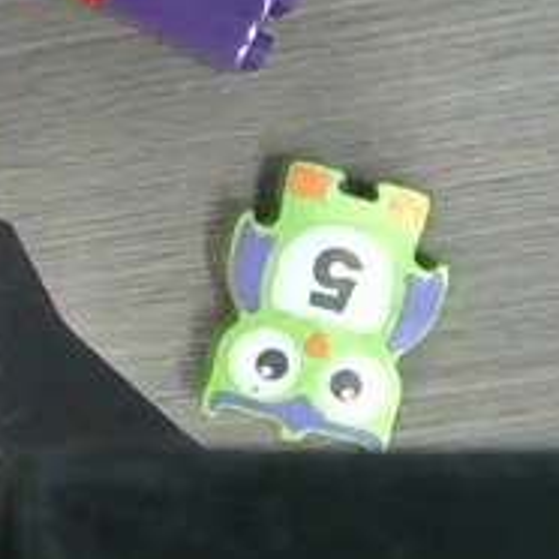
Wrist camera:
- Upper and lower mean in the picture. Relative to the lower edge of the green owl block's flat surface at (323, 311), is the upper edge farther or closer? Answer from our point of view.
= Closer
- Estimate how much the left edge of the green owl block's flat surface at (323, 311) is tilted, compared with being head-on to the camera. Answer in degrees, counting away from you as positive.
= -9
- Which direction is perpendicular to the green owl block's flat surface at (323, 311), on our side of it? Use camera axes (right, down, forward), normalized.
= (0.12, 0.12, -0.98)
